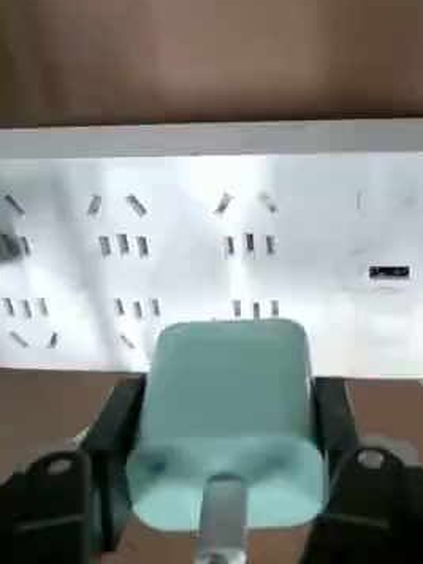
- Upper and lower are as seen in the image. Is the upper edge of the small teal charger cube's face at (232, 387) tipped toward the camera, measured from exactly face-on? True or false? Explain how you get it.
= Normal (right, down, forward): x=-0.07, y=-0.84, z=-0.54
Result: False
